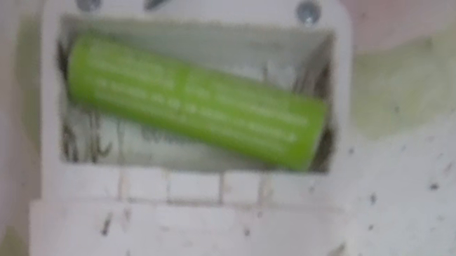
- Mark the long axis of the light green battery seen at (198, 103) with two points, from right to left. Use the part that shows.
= (320, 142) and (67, 62)
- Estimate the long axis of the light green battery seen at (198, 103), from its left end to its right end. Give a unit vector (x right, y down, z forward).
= (0.96, 0.27, -0.10)
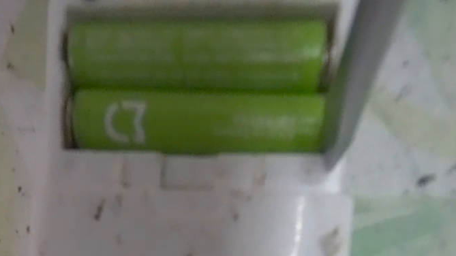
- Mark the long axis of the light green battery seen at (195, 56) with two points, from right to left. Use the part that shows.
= (326, 61) and (66, 52)
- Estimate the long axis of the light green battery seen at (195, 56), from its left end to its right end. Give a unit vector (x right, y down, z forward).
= (1.00, 0.07, -0.05)
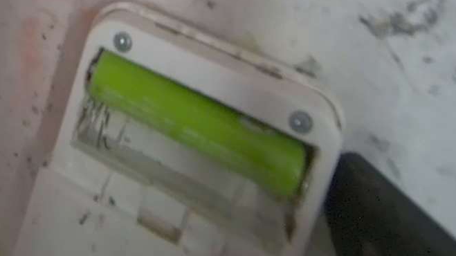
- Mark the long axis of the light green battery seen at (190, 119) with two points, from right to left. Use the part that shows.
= (303, 176) and (92, 70)
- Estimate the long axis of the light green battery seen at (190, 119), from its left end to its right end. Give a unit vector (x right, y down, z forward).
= (0.92, 0.37, 0.11)
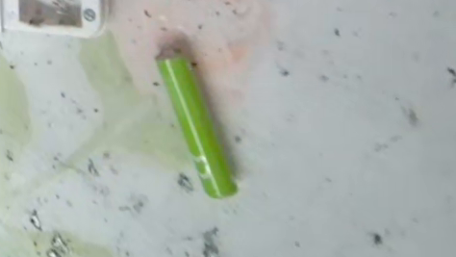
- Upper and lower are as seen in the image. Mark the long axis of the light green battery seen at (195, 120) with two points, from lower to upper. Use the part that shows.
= (224, 197) and (168, 50)
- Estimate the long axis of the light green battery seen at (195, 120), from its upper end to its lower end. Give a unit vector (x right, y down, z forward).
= (0.27, 0.92, 0.29)
